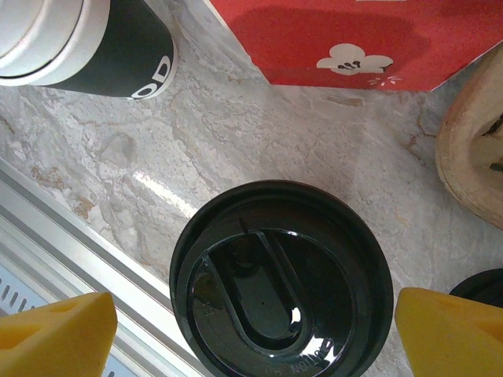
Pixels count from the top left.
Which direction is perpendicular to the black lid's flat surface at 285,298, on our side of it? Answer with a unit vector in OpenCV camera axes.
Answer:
(-0.19, 0.12, -0.97)
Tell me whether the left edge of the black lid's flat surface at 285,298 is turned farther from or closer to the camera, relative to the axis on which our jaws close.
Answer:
farther
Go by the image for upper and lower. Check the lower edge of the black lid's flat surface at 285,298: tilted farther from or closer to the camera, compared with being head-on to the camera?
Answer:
farther
